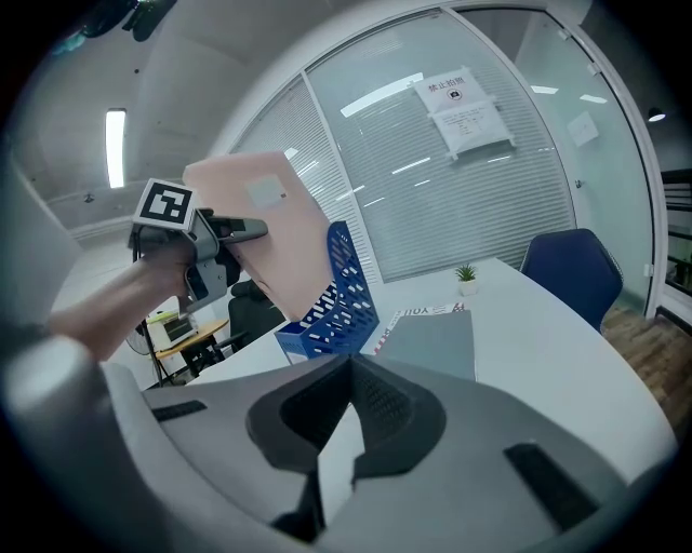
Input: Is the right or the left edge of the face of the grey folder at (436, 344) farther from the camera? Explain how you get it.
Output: Normal (right, down, forward): [-0.34, -0.93, -0.13]
Result: The left edge.
